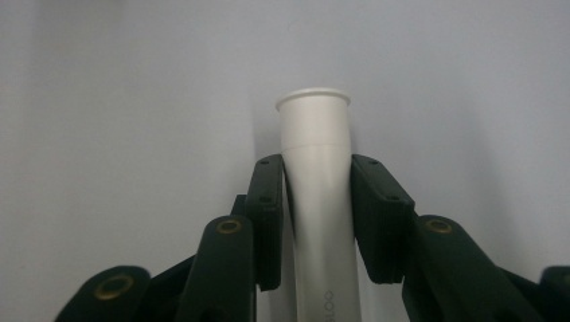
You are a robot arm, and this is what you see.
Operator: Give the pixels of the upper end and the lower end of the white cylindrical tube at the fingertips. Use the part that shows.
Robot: (311,88) and (330,321)
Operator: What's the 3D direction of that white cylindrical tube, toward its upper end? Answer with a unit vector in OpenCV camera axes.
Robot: x=-0.06, y=-0.98, z=0.17
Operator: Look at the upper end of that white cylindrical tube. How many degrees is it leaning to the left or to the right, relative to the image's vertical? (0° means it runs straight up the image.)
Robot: To the left by 5°
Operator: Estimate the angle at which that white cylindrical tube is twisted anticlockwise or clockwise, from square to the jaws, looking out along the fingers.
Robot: Anticlockwise by 4°
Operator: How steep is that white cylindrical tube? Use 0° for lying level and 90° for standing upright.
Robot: 6°
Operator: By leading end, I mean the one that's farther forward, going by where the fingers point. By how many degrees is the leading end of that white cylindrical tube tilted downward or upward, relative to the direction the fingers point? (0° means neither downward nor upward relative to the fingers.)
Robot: Upward by 62°
